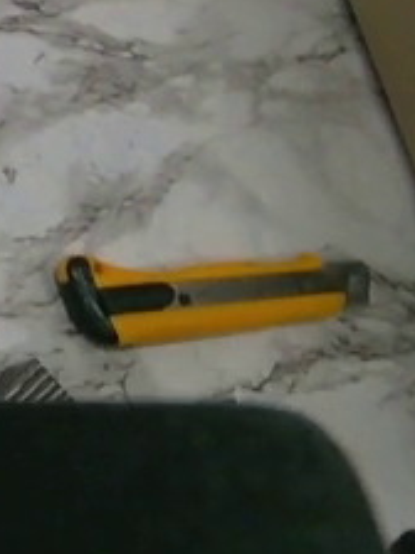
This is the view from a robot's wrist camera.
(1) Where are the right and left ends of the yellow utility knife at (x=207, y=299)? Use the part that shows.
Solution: (x=371, y=285) and (x=61, y=312)
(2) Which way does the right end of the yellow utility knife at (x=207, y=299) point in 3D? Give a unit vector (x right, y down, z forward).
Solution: [0.80, -0.10, 0.59]
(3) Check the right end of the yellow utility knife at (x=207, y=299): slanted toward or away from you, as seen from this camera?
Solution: away
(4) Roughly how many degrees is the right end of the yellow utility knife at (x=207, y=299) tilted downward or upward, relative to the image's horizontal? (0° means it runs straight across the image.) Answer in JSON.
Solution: {"direction": "up", "degrees": 5}
